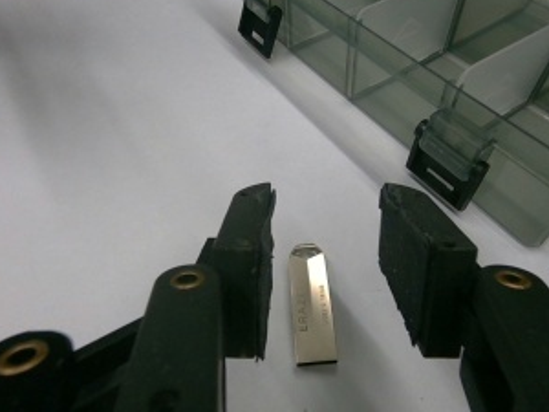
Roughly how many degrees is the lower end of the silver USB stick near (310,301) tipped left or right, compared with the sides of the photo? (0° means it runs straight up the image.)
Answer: right by 5°
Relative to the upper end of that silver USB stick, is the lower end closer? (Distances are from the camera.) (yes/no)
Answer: yes
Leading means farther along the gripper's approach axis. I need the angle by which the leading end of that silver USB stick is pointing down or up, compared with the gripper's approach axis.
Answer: up by 38°
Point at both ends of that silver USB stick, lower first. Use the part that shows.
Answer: (316,364) and (305,243)
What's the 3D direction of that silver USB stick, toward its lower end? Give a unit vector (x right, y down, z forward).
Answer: (0.04, 0.84, -0.54)
